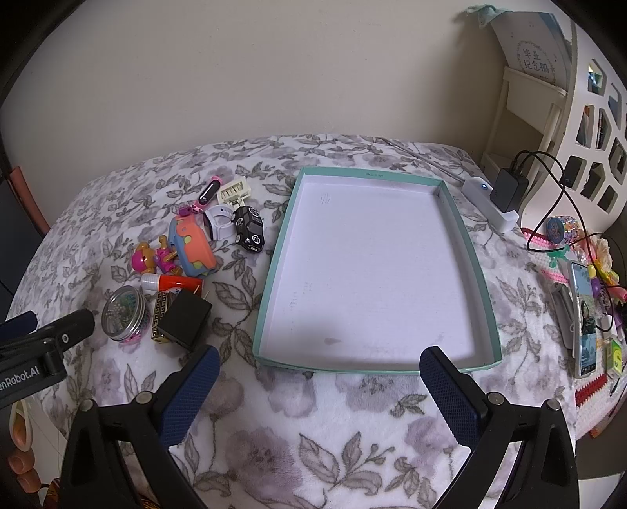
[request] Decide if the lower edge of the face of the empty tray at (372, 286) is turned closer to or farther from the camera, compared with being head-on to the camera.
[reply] Closer.
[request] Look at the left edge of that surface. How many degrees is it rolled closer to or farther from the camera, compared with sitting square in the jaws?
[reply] Farther by 2°.
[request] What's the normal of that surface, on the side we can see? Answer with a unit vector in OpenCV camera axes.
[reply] [-0.05, -0.64, -0.76]
